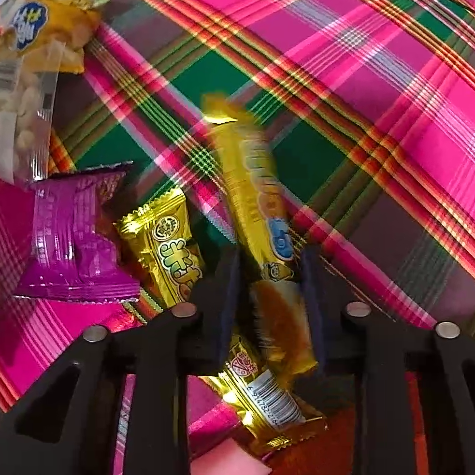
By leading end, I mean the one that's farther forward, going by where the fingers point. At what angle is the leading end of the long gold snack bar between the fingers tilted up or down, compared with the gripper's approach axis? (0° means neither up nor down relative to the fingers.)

50° up

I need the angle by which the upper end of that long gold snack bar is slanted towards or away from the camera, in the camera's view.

16° away from the camera

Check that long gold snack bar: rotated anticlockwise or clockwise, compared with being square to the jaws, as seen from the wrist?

anticlockwise

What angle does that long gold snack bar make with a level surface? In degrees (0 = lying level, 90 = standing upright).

5°

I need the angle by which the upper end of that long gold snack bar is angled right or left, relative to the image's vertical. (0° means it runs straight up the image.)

14° left

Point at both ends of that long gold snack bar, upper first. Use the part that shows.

[230, 90] and [301, 383]

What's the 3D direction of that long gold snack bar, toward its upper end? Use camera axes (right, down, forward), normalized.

x=-0.20, y=-0.95, z=0.24

